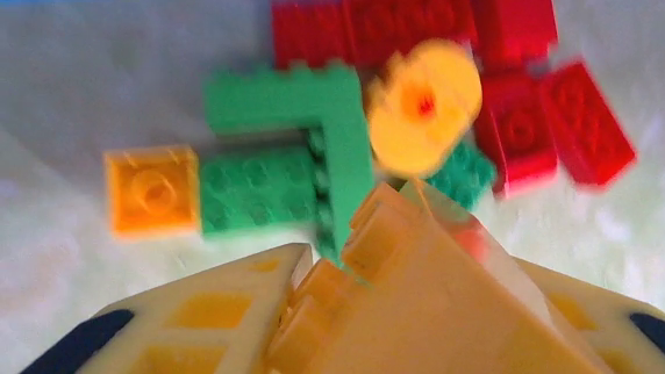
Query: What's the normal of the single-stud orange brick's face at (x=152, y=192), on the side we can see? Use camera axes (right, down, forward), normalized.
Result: [0.18, 0.03, -0.98]
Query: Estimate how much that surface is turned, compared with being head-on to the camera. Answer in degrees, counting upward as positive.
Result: -2
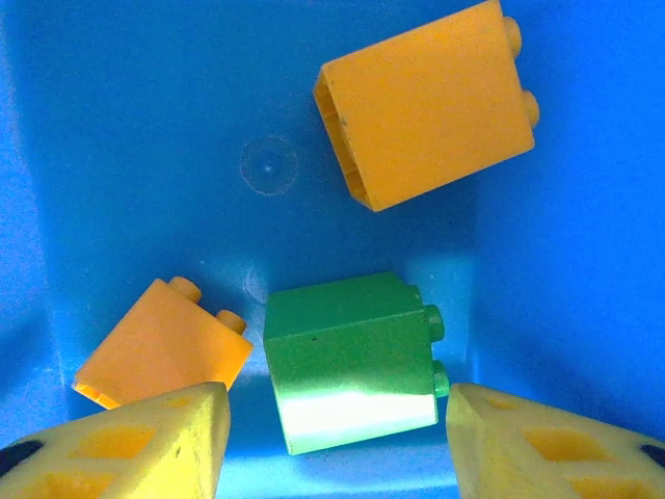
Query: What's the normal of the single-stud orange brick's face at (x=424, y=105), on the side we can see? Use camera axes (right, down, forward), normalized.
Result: [0.11, 0.24, -0.97]
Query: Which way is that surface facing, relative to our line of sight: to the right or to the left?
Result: to the right
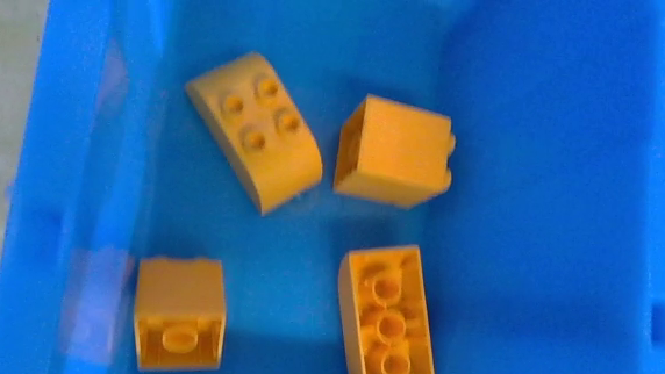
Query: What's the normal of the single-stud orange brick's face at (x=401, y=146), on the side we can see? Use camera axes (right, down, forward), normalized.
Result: [0.31, -0.23, -0.92]
